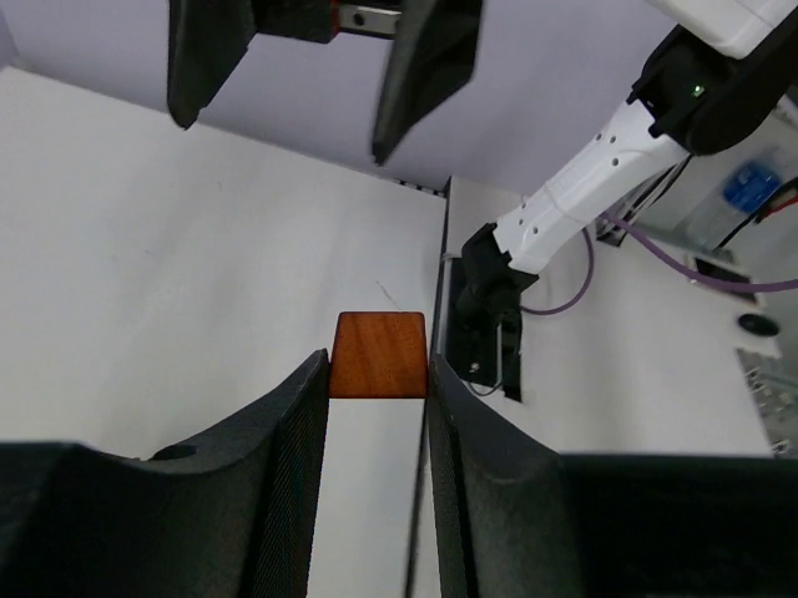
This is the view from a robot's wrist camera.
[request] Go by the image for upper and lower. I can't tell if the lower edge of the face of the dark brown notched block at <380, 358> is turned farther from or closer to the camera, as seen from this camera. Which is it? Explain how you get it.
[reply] Normal (right, down, forward): (0.03, -0.83, -0.55)
Result: closer
